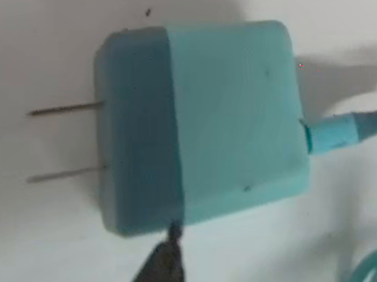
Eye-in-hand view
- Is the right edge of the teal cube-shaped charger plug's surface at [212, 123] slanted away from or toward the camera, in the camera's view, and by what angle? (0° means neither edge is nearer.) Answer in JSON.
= {"direction": "away", "degrees": 18}
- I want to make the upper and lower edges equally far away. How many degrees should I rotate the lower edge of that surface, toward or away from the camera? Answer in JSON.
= {"turn": "away", "degrees": 4}
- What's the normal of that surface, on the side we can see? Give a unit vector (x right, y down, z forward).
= (0.28, -0.05, -0.96)
